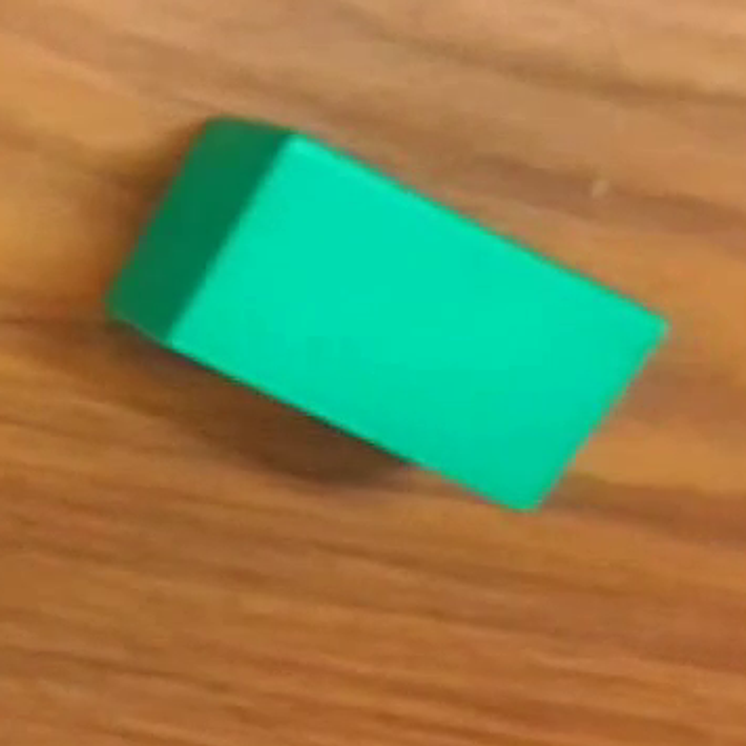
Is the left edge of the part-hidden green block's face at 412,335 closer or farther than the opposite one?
Closer.
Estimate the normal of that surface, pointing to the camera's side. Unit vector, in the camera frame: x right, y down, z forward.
x=0.41, y=0.22, z=-0.88
